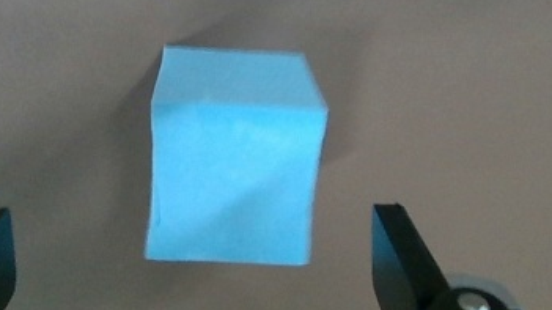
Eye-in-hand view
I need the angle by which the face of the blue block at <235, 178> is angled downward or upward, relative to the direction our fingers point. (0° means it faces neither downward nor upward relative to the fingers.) Downward by 6 deg.
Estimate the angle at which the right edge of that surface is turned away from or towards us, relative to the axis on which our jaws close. Away from us by 1 deg.
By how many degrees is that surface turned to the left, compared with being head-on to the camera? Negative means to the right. -2
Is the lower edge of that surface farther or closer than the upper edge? Farther.
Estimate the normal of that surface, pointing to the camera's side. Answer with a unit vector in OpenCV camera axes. [0.09, 0.45, -0.89]
